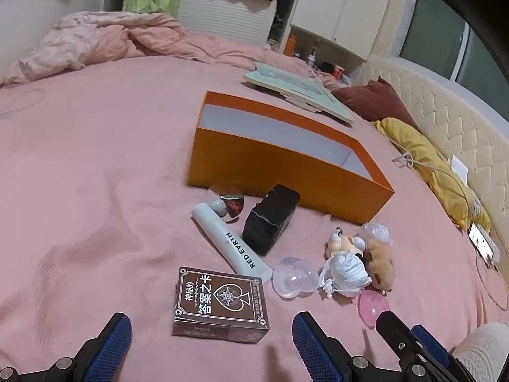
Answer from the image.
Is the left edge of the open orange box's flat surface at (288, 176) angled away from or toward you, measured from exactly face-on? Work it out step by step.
Normal (right, down, forward): (0.07, 0.64, -0.76)
Result: Toward.
